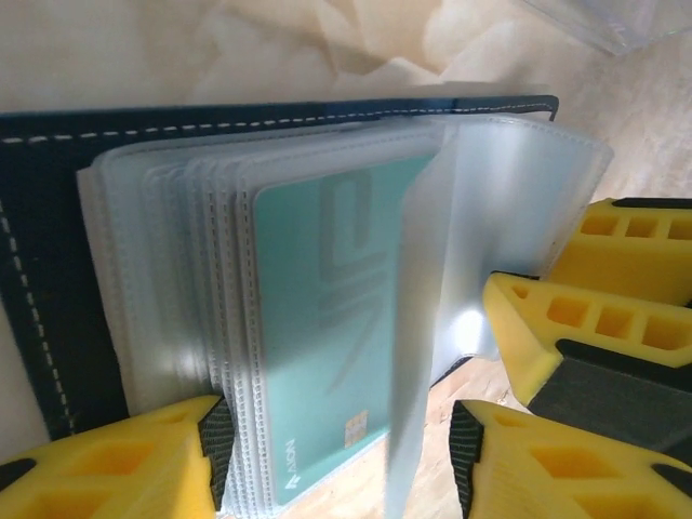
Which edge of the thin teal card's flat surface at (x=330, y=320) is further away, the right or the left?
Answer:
Right.
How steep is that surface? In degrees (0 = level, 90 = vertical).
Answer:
3°.
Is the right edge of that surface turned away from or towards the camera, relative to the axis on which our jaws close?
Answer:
Away.
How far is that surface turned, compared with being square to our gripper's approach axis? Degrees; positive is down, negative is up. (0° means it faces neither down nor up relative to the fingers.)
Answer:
1
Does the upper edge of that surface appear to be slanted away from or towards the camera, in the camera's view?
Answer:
Towards.
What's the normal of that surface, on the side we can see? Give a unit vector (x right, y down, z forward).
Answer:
[0.68, 0.33, -0.66]
